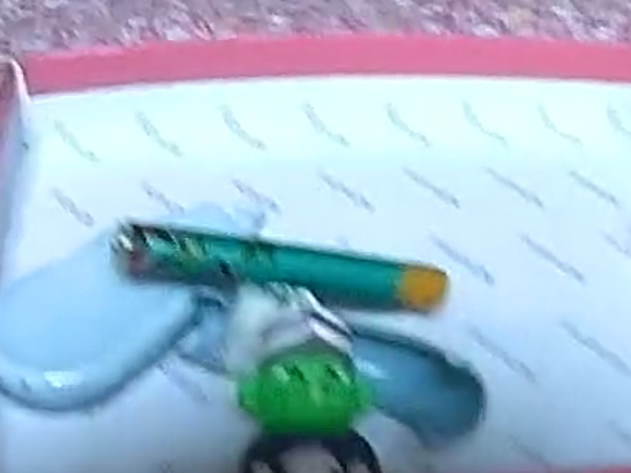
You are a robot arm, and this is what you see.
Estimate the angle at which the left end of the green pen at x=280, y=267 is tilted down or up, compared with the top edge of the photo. up by 8°
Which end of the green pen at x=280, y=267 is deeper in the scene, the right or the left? right
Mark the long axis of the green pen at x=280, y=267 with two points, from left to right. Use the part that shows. x=114, y=244 and x=447, y=294
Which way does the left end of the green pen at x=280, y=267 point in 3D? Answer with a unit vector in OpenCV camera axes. (-0.95, -0.16, -0.27)
